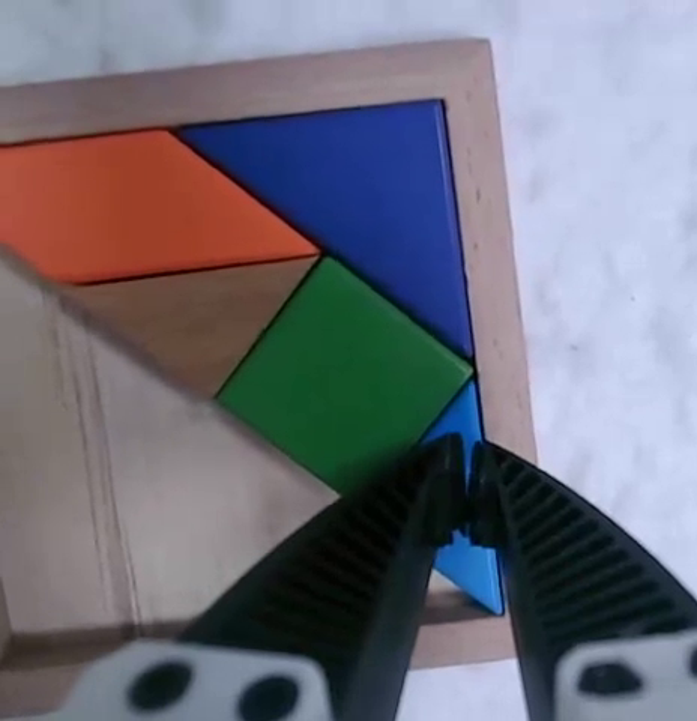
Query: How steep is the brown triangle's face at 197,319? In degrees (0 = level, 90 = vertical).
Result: 3 deg
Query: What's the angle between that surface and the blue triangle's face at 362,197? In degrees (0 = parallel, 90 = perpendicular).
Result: 3 deg
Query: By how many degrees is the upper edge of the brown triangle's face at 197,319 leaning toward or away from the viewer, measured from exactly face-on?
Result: toward by 6 deg
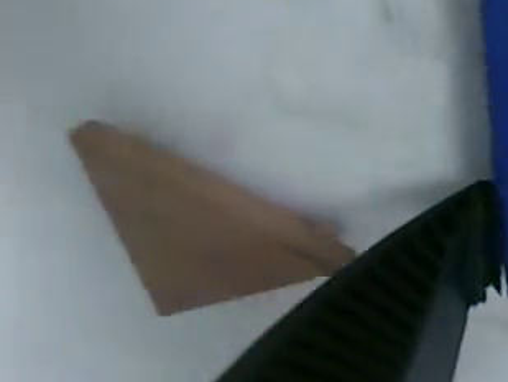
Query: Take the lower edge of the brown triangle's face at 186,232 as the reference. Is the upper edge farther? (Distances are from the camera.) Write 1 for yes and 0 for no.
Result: 0
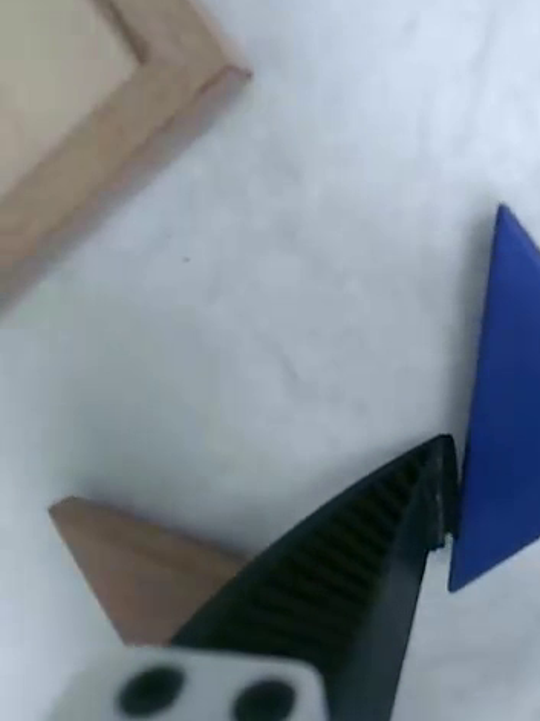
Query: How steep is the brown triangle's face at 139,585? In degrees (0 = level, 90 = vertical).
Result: 3 deg
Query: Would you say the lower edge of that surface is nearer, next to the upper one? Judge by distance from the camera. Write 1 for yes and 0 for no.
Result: 0
